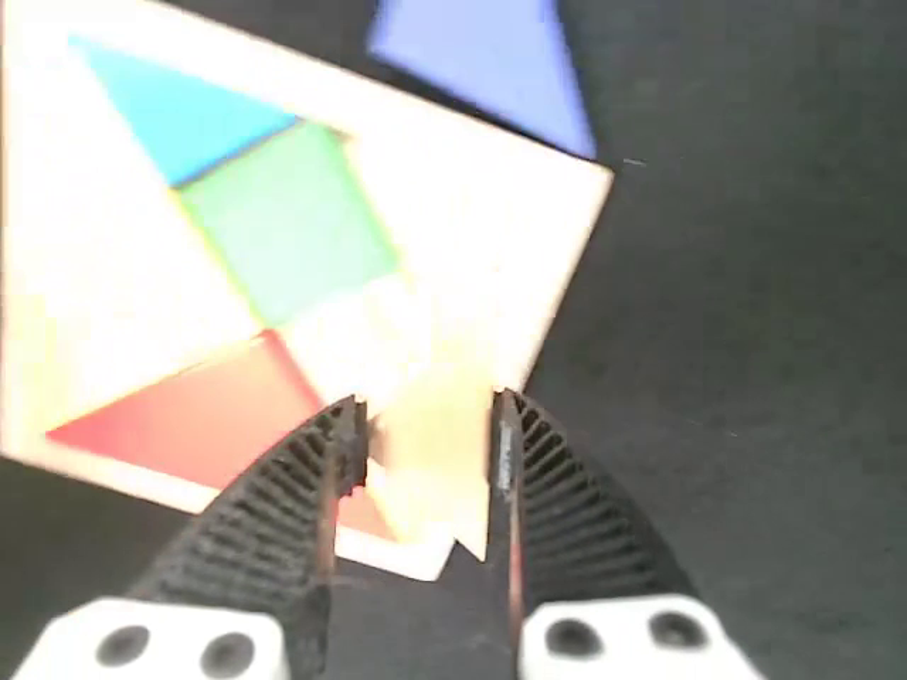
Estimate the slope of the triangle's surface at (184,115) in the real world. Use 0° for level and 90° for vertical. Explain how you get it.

Normal (right, down, forward): [-0.01, 0.42, -0.91]
Up: [0.00, 0.40, -0.92]
Result: 1 deg

